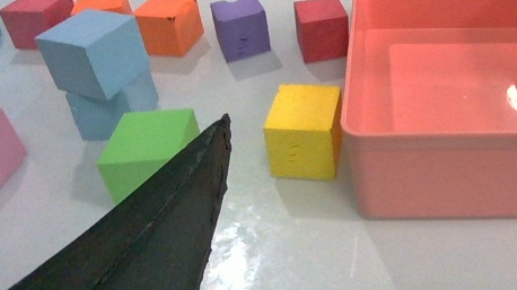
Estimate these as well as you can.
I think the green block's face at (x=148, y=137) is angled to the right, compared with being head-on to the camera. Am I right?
nope
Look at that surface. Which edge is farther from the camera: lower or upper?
upper
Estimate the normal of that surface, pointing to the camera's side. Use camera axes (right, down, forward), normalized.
(-0.17, -0.68, -0.71)
